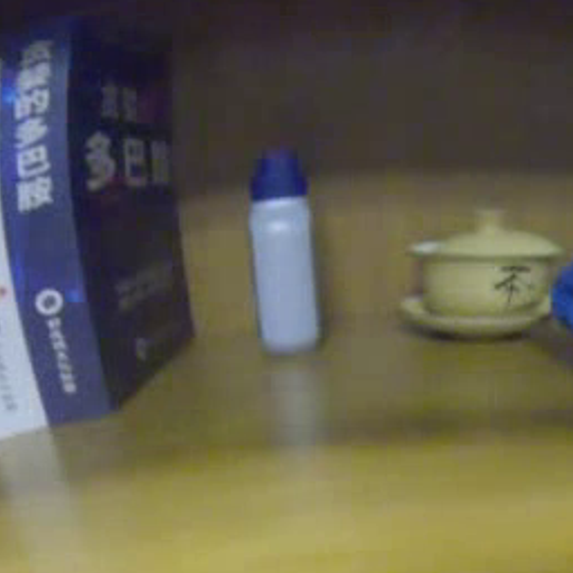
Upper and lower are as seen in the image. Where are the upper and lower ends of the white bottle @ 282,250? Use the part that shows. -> 276,150 and 293,354
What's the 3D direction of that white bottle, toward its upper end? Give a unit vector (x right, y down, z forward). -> (-0.12, -0.99, -0.07)
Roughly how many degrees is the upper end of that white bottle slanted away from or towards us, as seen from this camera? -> 0°
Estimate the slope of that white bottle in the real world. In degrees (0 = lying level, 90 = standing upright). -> 85°
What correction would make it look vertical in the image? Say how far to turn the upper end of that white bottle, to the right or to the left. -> Turn it to the right by 5°
